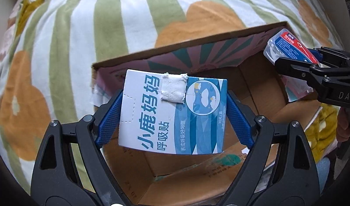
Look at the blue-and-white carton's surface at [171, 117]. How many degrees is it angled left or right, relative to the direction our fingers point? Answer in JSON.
{"direction": "right", "degrees": 4}

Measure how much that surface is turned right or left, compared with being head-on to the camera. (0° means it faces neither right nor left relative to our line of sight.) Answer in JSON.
{"direction": "right", "degrees": 2}

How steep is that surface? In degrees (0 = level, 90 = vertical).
6°

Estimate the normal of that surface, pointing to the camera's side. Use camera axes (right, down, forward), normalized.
(0.07, -0.02, -1.00)

